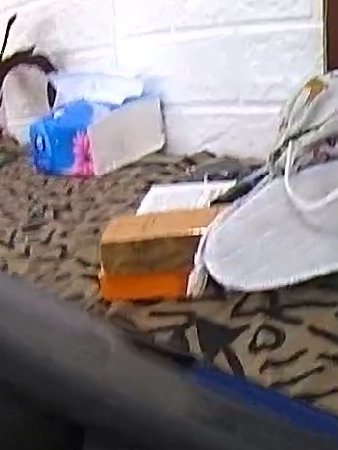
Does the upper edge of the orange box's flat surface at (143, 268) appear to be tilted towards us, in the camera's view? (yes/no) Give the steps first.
Normal (right, down, forward): (-0.28, 0.52, -0.81)
Result: yes
